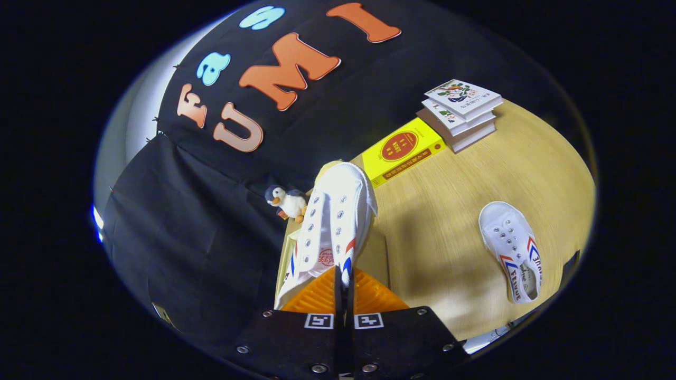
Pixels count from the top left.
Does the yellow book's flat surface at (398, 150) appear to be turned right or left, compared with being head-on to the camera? left
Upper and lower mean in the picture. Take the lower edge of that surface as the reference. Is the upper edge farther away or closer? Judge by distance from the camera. farther away
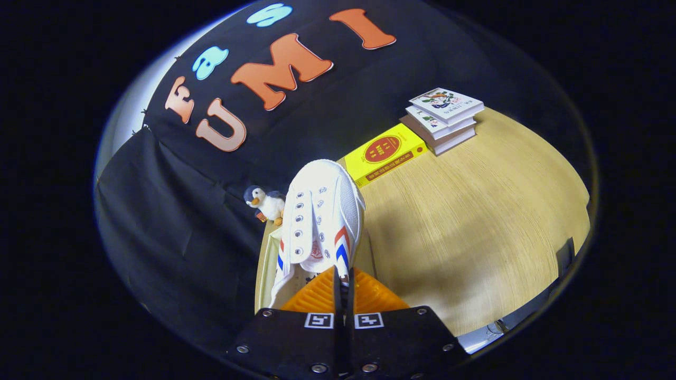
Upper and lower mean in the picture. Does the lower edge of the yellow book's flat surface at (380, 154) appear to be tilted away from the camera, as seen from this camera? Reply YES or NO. NO
